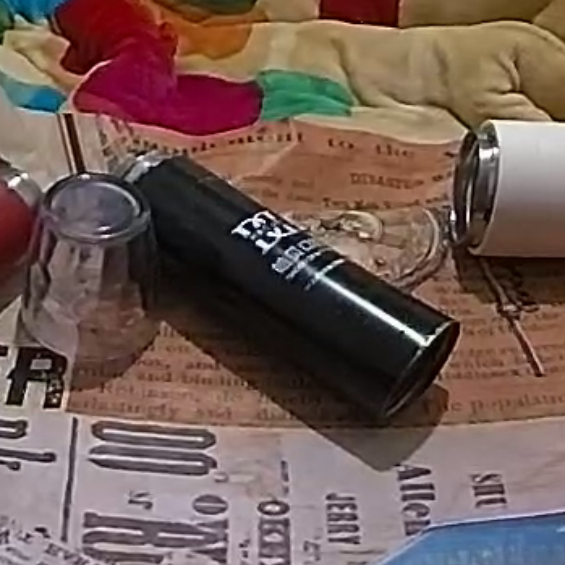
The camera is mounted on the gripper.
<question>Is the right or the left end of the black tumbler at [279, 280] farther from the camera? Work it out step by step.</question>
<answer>Ends: right [430, 384]; left [133, 169]
Axis, left to right (right, down, forward): [0.73, 0.57, -0.37]
Result: left</answer>
